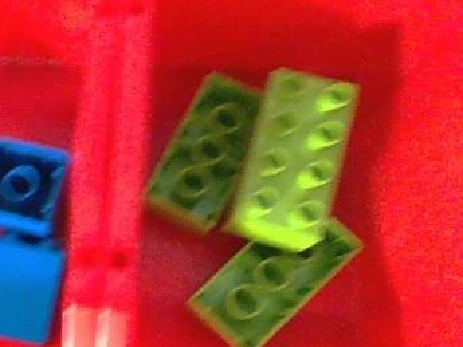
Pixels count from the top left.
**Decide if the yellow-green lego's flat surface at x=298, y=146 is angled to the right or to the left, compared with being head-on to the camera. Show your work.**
Normal (right, down, forward): x=0.20, y=-0.36, z=-0.91
Result: Right

